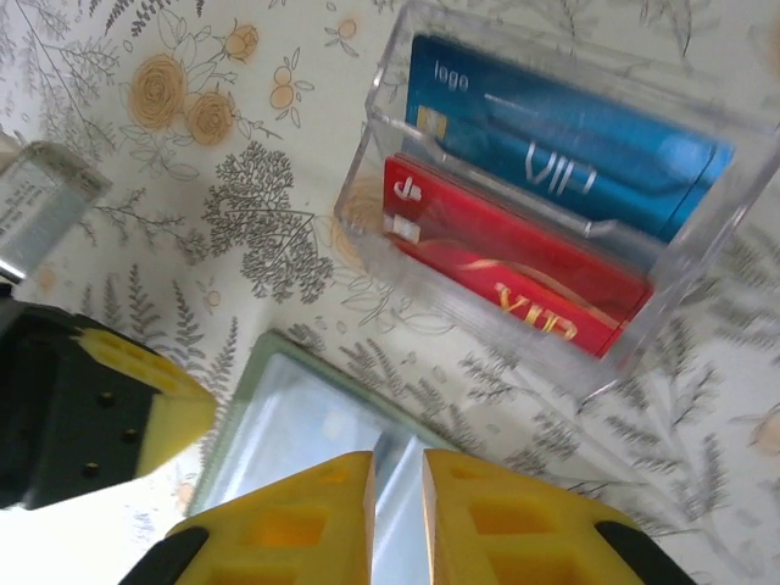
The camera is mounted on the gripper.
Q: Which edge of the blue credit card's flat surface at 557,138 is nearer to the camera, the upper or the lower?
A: upper
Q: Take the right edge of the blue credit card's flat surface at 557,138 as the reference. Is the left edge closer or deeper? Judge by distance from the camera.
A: deeper
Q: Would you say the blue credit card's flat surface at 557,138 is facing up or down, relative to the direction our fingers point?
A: down
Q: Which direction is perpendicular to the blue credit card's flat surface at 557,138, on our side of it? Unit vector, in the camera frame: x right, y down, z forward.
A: (-0.59, 0.59, -0.55)
